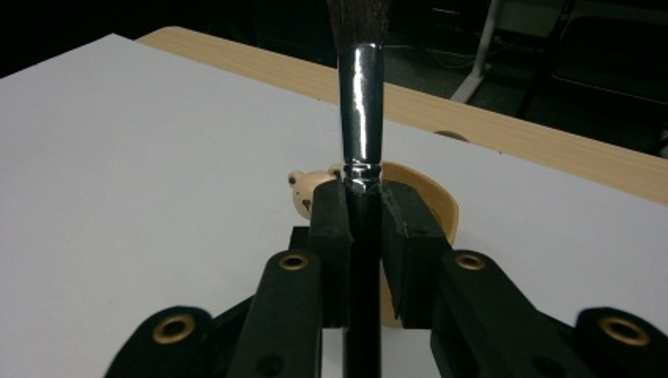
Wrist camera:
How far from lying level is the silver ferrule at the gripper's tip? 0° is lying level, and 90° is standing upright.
47°
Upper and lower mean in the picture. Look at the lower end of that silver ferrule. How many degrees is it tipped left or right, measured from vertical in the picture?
Right by 1°
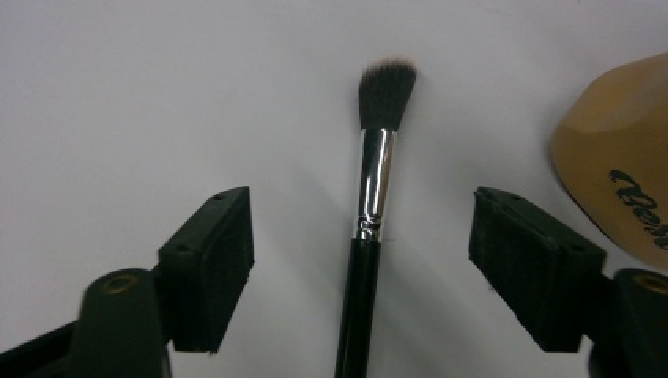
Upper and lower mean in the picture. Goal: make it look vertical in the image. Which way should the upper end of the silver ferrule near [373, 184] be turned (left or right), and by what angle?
Turn it left by 6°
